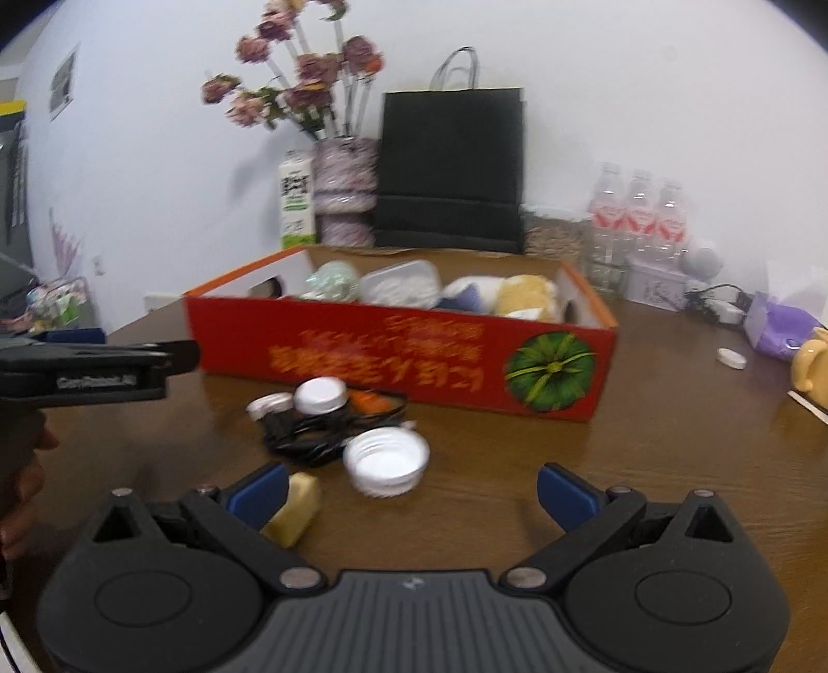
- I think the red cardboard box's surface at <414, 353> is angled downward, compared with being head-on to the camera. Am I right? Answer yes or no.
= yes
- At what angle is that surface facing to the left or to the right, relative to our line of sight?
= left by 13 degrees
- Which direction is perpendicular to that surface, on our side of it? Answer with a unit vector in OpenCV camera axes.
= [-0.21, 0.41, -0.89]
